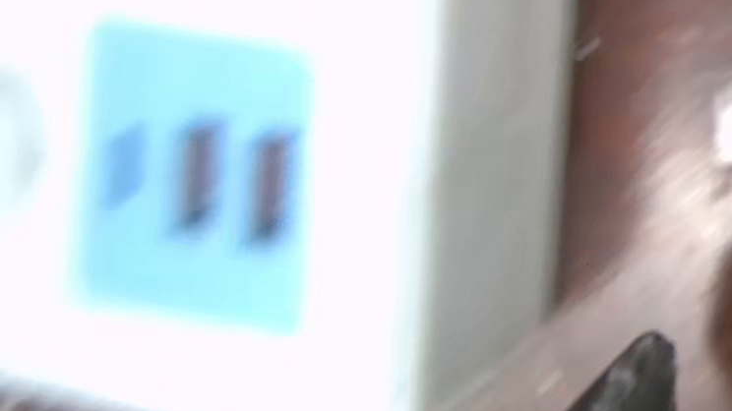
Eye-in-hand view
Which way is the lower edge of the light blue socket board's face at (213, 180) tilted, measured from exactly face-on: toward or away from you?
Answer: Away from me.
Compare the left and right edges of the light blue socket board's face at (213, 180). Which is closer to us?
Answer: The right edge.
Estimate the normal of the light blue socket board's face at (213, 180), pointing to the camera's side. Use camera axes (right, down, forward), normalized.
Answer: x=-0.71, y=0.26, z=-0.66
